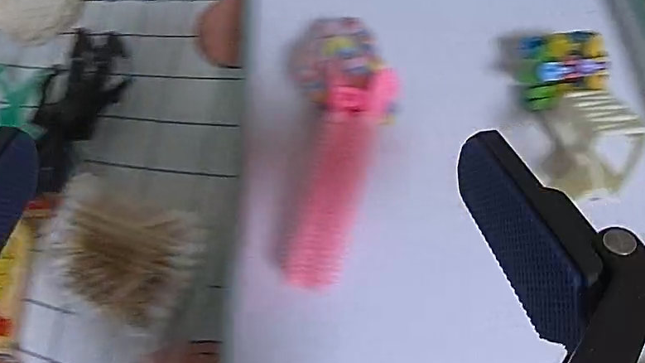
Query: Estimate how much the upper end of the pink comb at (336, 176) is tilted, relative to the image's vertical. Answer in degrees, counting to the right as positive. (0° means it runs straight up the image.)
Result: 14
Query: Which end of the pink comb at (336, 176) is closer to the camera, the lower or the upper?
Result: lower
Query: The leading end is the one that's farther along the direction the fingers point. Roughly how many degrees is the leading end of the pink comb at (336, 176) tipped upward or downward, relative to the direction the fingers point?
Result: up by 46°
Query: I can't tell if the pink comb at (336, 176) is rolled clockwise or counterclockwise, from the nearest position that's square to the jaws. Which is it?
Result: CW
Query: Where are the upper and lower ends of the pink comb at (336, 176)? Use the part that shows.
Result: (362, 62) and (304, 288)
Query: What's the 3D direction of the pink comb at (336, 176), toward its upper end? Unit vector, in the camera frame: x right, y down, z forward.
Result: x=0.24, y=-0.96, z=0.15
